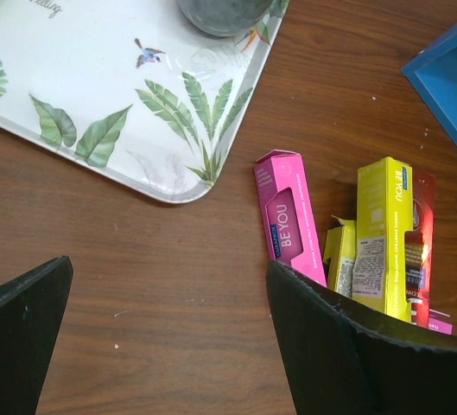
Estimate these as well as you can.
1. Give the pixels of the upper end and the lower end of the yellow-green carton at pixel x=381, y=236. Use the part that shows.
x=384, y=157 and x=376, y=316
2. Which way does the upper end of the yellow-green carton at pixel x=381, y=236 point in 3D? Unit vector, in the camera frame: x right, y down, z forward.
(0.17, -0.93, 0.32)
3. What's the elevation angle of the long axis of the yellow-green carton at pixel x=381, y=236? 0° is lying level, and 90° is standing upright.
6 degrees
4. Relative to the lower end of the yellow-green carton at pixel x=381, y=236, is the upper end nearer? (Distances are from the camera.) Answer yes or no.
No
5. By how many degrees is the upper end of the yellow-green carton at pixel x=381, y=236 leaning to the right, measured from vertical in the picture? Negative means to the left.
3
